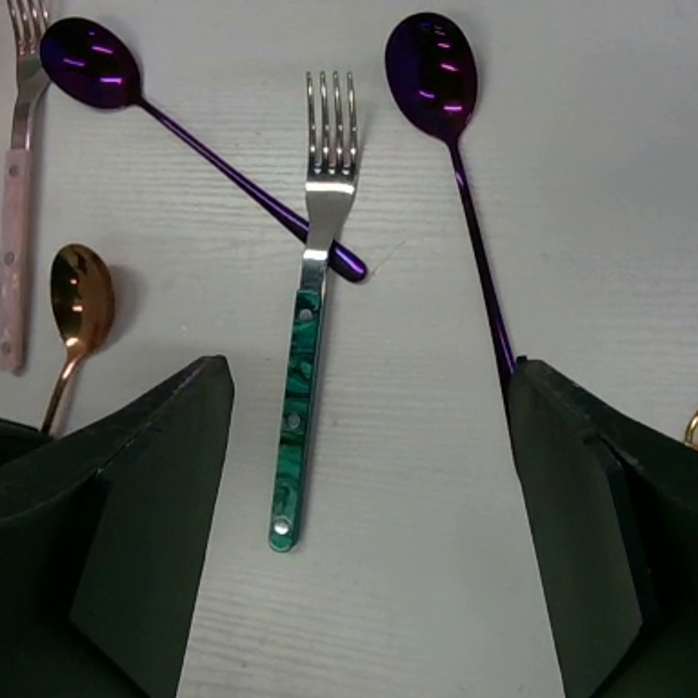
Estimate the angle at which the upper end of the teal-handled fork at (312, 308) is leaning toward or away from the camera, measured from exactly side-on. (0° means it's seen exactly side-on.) 7 deg away
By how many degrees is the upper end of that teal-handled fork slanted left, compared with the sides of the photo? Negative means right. -8
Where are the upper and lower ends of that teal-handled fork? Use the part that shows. (345, 72) and (278, 551)
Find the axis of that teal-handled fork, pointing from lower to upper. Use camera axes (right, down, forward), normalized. [0.13, -0.99, 0.06]
